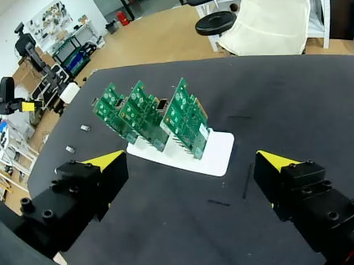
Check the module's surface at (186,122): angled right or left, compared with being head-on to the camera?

Right.

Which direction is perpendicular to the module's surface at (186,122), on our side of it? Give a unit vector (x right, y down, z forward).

x=0.83, y=0.12, z=-0.54

